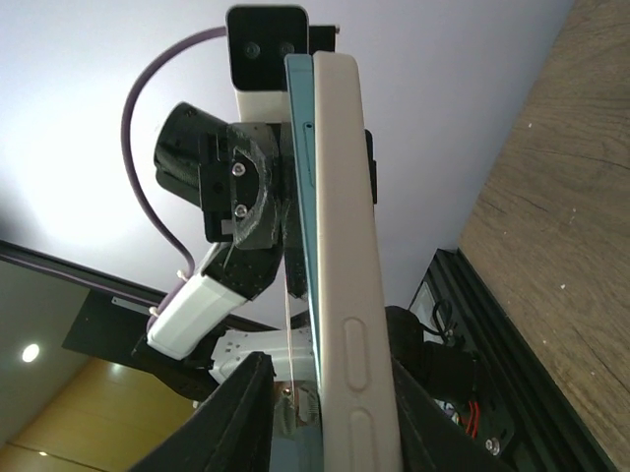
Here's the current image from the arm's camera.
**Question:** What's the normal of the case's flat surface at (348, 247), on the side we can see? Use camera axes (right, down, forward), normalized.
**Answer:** x=0.05, y=-0.46, z=-0.89

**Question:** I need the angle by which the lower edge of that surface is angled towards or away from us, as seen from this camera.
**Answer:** 26 degrees towards us

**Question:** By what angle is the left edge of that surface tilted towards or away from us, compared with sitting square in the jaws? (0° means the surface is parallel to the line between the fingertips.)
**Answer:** 3 degrees towards us

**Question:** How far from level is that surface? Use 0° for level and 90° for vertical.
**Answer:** 83 degrees

